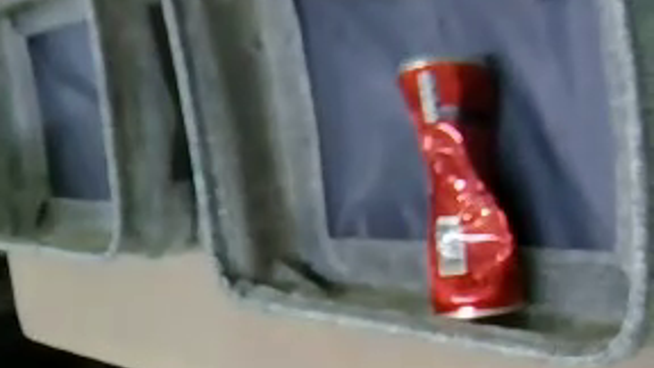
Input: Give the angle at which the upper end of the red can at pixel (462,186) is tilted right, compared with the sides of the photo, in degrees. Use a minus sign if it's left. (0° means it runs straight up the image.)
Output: -9
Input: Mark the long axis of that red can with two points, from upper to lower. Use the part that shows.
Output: (437,56) and (478,317)
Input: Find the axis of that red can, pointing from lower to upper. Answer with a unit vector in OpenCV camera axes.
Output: x=-0.16, y=-0.99, z=0.01
